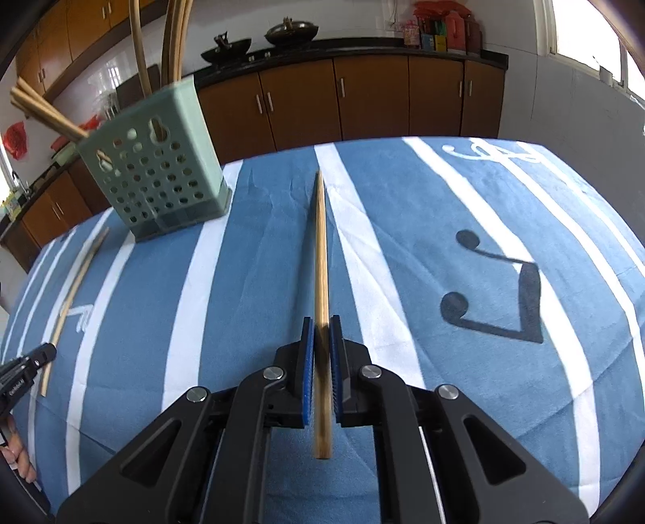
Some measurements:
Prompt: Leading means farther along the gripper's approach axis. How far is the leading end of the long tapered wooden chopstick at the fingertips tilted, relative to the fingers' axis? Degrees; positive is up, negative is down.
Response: 32

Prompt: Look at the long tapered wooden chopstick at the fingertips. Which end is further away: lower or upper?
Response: Upper

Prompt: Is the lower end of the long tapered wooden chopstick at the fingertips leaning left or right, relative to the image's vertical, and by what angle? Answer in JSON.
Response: {"direction": "right", "degrees": 1}

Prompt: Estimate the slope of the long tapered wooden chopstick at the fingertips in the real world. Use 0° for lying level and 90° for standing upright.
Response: 2 degrees

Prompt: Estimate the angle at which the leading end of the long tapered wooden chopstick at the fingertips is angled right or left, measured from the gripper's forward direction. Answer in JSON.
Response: {"direction": "left", "degrees": 1}

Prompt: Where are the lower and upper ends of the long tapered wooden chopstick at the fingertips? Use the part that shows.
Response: <324, 458> and <320, 171>

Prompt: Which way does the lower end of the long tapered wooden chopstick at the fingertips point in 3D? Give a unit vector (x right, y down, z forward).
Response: (0.01, 0.72, -0.69)

